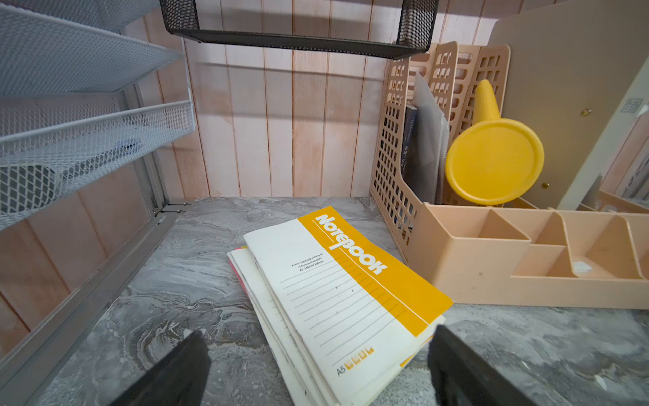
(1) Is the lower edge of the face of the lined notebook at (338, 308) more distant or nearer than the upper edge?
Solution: nearer
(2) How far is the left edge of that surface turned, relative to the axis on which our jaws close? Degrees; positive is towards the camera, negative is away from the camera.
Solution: 2
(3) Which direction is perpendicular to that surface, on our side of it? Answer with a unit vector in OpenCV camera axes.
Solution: (0.04, -0.86, -0.51)
